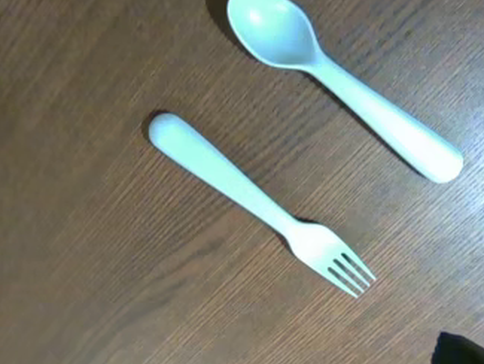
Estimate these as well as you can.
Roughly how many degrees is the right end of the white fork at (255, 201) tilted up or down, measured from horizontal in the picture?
Down by 38°
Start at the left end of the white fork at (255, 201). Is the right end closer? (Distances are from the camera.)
No
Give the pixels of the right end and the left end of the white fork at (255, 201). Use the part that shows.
(367, 287) and (151, 120)
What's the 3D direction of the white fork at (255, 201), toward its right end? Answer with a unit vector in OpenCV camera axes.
x=0.77, y=0.60, z=0.20
